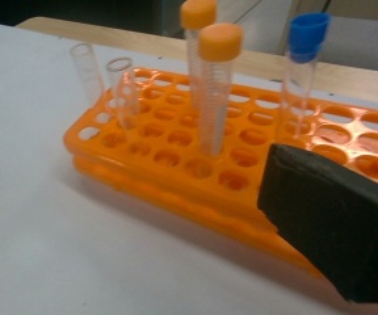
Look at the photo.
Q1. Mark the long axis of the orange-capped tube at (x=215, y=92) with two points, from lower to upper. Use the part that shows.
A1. (x=208, y=155) and (x=221, y=23)

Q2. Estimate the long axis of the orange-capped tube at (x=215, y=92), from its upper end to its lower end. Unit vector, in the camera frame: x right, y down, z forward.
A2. (-0.01, 0.64, 0.77)

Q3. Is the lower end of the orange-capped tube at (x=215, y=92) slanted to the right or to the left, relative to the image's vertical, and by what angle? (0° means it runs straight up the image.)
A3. left by 6°

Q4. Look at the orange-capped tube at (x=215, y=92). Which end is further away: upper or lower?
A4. lower

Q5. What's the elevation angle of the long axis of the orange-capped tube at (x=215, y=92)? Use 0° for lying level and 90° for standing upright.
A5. 85°

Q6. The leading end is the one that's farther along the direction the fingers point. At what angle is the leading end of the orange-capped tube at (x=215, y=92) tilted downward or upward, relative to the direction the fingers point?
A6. down by 59°

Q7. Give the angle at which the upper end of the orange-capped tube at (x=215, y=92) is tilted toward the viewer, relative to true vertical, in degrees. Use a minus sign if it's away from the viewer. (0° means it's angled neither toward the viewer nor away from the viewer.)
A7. 5

